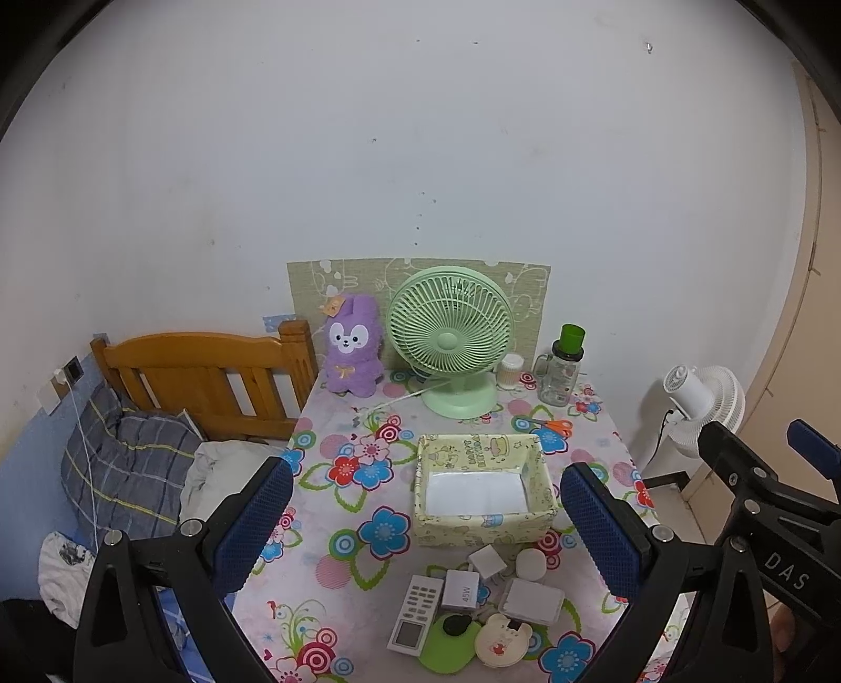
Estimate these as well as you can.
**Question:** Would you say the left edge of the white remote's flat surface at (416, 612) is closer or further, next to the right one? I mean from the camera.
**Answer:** Further

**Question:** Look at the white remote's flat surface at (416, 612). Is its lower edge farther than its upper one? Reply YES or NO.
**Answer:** NO

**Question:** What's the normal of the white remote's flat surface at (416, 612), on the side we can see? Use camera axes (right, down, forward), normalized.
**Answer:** (-0.12, -0.89, -0.44)

